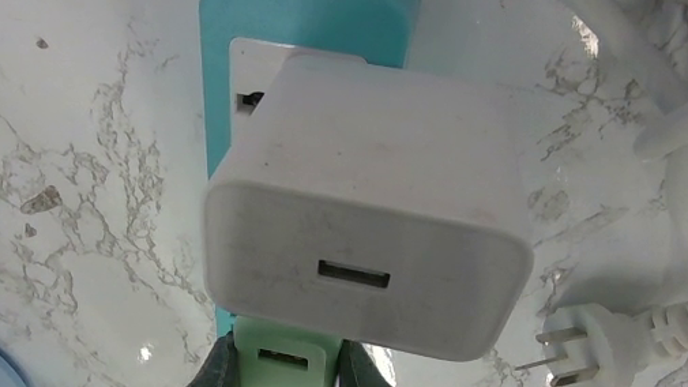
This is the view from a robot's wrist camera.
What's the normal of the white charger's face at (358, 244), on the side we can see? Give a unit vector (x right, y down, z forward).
x=-0.18, y=0.47, z=-0.86
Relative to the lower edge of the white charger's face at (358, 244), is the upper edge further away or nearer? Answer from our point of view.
Nearer.
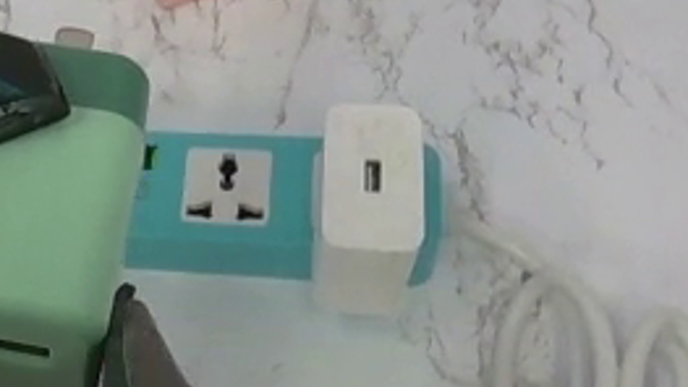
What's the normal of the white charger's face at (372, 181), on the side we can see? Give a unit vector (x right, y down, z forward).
x=0.07, y=-0.46, z=-0.88
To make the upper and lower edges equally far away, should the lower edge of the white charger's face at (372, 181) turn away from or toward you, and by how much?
Turn it away from me by 28 degrees.
